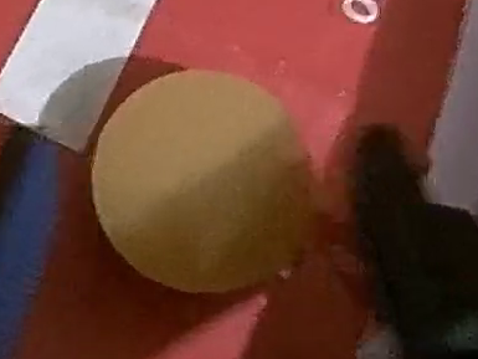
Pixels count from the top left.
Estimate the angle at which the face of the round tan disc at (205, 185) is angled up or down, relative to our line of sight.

5° up.

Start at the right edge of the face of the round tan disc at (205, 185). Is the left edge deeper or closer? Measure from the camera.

Closer.

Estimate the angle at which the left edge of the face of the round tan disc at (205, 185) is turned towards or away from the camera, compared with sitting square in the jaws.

8° towards.

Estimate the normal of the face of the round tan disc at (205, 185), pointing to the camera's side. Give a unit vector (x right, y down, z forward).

x=0.20, y=-0.10, z=-0.98

